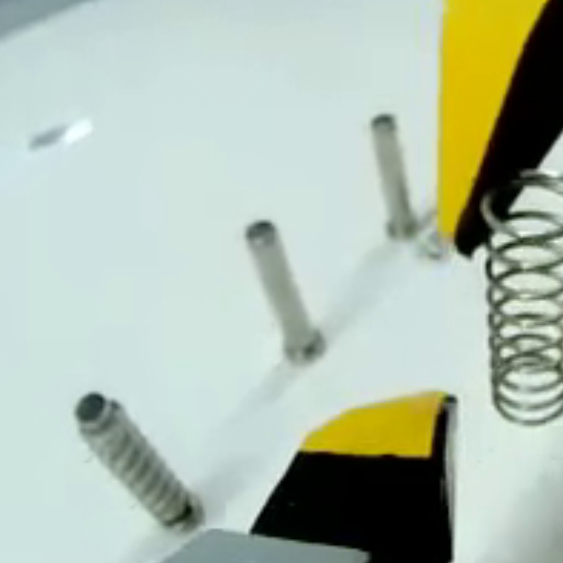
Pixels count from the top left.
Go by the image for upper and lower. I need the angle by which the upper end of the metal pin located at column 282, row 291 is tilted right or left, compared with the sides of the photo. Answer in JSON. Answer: {"direction": "left", "degrees": 21}
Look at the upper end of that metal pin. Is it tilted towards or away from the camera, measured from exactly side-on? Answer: Towards
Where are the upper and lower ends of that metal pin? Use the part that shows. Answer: column 257, row 221 and column 309, row 360
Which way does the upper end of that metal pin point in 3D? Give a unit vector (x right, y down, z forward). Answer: [-0.26, -0.74, -0.62]
